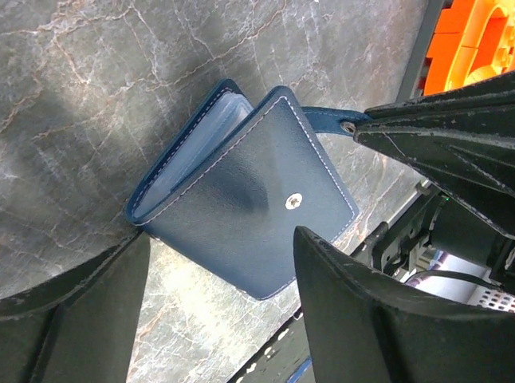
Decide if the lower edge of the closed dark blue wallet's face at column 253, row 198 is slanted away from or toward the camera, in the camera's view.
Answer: away
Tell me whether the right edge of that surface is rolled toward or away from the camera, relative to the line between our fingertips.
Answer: away
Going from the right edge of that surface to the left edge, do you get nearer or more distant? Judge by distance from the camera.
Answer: nearer
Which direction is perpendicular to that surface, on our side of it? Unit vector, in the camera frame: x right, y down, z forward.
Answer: (0.48, 0.53, -0.70)
